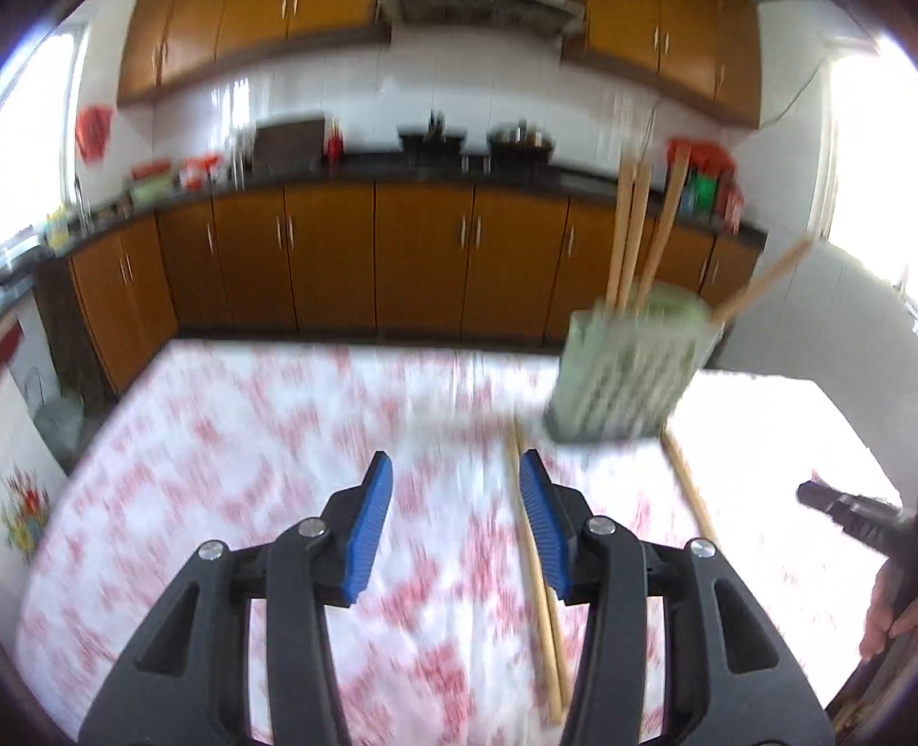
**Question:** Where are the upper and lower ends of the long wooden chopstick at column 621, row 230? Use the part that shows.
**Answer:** column 628, row 146 and column 607, row 314

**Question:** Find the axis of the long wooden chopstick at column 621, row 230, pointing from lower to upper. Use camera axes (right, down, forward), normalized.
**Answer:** x=-0.22, y=-0.47, z=-0.85

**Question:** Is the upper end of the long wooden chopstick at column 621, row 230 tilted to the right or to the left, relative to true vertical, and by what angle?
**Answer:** 5° left

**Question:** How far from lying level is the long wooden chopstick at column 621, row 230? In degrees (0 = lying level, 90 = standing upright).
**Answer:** 59°

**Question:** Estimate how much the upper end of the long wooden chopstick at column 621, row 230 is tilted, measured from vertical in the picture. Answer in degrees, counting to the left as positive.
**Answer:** -7

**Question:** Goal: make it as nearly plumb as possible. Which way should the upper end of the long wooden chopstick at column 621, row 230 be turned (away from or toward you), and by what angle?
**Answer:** turn it 30° away from me

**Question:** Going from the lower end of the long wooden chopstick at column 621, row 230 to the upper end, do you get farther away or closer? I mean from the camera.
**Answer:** closer

